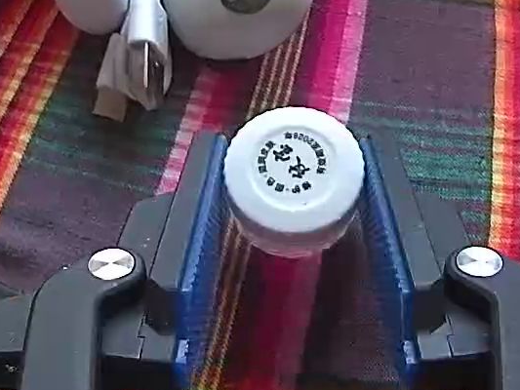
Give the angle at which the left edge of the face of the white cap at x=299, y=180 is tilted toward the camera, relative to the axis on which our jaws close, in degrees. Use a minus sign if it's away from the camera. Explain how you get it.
Normal (right, down, forward): [-0.06, -0.29, -0.96]
Line between the fingertips: [1.00, 0.01, -0.04]
Result: -2

